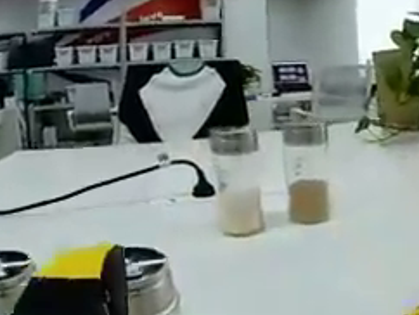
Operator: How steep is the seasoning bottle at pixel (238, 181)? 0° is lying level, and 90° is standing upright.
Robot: 88°
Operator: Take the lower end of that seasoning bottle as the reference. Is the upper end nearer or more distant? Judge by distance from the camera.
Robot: Nearer
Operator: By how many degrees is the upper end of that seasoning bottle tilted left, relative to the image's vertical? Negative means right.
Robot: 3
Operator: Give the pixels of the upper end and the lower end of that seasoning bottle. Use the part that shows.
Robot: (235, 127) and (241, 235)
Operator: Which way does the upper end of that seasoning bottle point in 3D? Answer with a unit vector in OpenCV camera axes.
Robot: x=-0.04, y=-0.98, z=-0.21
